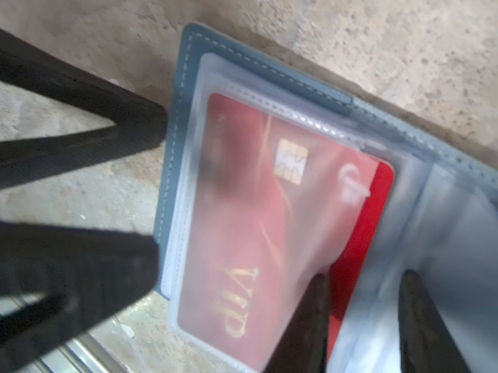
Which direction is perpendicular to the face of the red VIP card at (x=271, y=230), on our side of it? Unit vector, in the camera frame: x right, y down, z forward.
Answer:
(-0.55, 0.39, -0.73)
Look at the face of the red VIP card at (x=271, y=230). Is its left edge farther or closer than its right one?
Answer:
farther
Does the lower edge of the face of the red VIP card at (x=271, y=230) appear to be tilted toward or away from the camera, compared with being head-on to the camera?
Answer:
away
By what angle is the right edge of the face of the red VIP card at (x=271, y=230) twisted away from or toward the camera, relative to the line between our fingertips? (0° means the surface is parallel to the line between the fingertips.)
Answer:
toward by 17°
